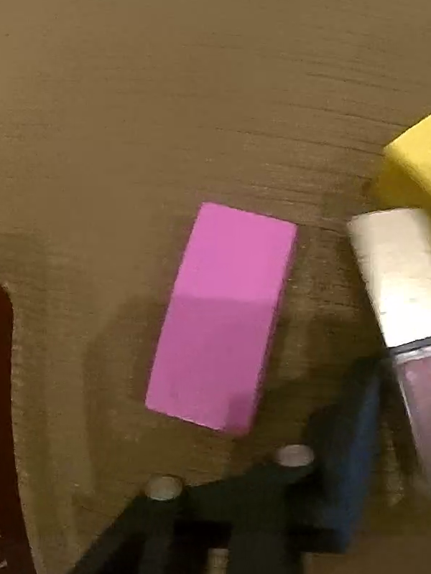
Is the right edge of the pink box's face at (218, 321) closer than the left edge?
Yep.
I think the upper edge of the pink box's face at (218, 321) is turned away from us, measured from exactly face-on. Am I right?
Yep.
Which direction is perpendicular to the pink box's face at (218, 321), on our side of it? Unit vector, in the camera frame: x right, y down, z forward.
x=-0.19, y=-0.23, z=-0.95
